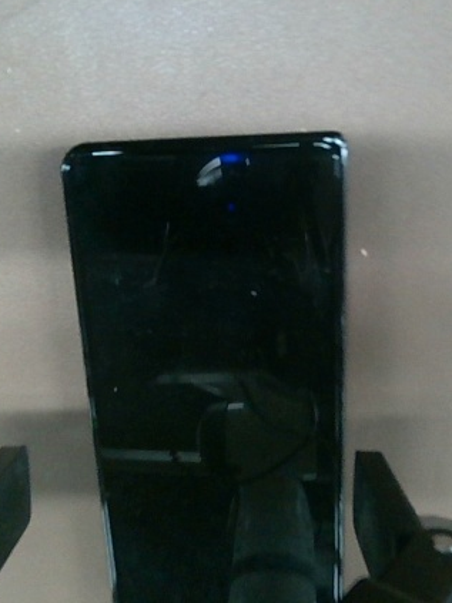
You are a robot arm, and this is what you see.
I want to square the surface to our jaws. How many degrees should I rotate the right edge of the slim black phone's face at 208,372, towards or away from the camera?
Turn it away from the camera by 2 deg
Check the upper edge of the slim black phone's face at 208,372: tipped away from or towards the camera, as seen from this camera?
Towards
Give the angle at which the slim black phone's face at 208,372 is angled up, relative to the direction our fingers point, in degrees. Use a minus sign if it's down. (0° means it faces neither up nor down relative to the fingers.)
-7
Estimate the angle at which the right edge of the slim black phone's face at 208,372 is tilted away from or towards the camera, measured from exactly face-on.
Towards by 4 deg
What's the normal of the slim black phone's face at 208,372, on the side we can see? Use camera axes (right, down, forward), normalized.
(-0.04, 0.30, -0.95)
